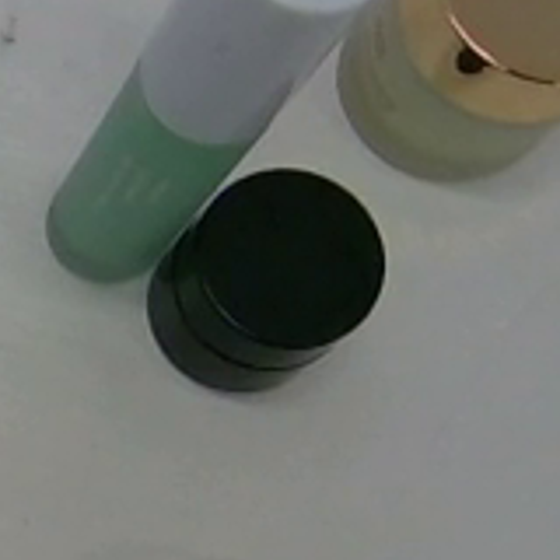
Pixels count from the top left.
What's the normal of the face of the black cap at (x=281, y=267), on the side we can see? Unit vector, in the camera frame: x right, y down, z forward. (0.38, -0.36, -0.85)
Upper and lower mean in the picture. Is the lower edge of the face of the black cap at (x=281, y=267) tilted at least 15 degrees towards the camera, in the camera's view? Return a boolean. True
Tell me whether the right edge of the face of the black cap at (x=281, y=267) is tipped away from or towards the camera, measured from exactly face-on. Away.
